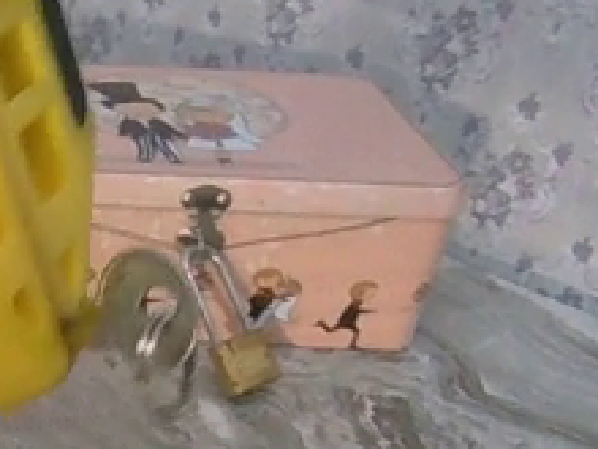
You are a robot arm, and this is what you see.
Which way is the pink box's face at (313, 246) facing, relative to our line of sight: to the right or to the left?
to the right
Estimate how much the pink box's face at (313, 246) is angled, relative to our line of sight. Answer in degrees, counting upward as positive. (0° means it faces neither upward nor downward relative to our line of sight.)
-28
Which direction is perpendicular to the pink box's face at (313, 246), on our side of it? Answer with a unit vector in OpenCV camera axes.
[0.21, 0.44, -0.87]
